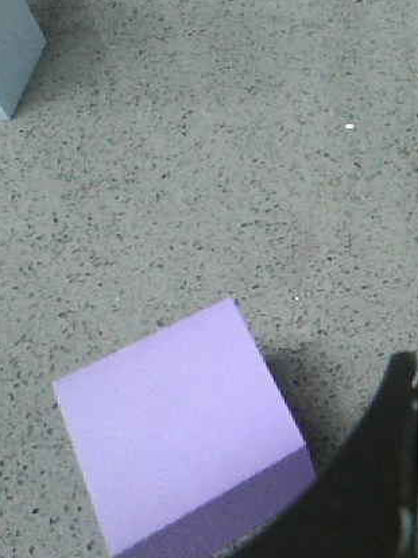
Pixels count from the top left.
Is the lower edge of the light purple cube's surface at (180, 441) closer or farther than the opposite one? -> Closer.
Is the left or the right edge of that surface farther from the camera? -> Left.
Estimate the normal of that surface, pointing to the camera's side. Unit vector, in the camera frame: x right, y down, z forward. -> [-0.20, -0.47, -0.86]
